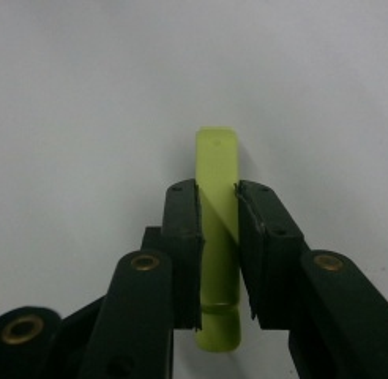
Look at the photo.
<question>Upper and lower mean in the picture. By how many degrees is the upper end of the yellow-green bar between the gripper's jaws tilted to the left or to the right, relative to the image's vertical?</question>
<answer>Left by 1 deg.</answer>
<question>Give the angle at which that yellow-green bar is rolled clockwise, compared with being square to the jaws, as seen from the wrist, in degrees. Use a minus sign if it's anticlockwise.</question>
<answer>-1</answer>
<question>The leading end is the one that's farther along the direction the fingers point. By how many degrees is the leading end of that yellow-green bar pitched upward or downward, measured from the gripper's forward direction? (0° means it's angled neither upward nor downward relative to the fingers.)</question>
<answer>Up by 60 deg.</answer>
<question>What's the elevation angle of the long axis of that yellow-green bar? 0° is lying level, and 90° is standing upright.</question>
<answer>2 deg.</answer>
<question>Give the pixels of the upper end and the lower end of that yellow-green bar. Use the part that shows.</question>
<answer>(216, 126) and (221, 351)</answer>
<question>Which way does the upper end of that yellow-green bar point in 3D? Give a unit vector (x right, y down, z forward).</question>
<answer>x=-0.01, y=-0.98, z=0.21</answer>
